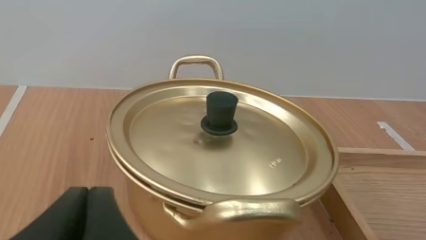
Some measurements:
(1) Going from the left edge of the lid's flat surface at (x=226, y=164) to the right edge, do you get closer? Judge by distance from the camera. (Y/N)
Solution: N
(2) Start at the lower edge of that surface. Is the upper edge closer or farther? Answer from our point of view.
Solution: Farther
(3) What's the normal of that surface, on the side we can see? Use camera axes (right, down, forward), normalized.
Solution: x=0.15, y=-0.83, z=-0.53
